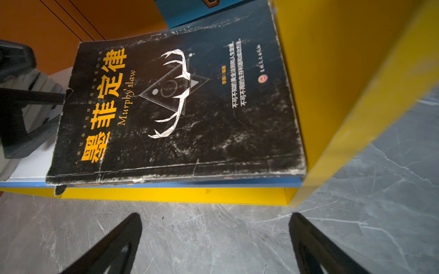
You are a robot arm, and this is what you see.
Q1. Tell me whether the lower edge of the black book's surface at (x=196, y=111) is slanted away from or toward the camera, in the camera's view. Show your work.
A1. Normal (right, down, forward): (-0.30, -0.34, -0.89)
Result: Toward.

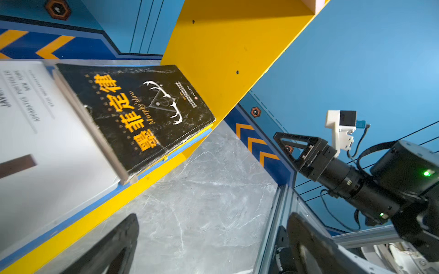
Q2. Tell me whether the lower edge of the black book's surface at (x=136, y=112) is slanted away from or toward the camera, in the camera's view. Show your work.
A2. Normal (right, down, forward): (0.68, -0.46, -0.58)
Result: Toward.

